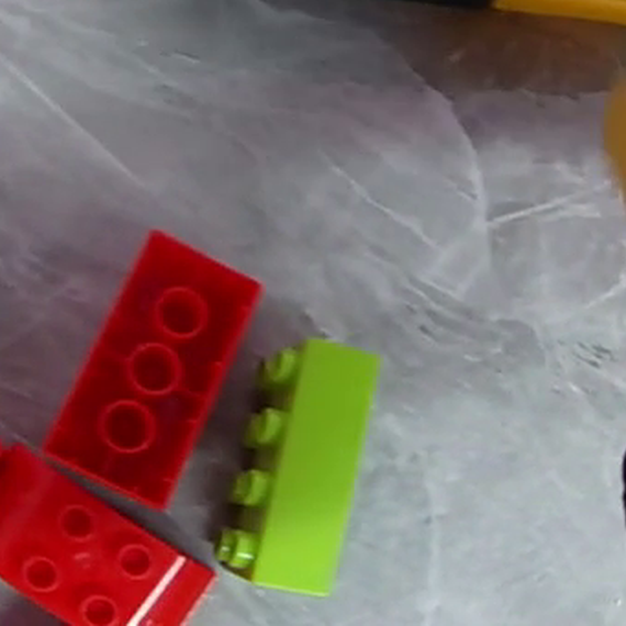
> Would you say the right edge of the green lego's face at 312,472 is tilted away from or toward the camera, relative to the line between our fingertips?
away
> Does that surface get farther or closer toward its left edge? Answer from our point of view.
closer
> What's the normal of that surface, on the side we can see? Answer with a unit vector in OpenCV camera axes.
[0.32, -0.20, -0.93]
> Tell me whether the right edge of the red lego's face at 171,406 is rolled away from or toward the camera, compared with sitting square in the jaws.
away
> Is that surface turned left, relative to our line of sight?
no
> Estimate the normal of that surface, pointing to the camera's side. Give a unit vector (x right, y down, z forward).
[0.32, -0.20, -0.93]
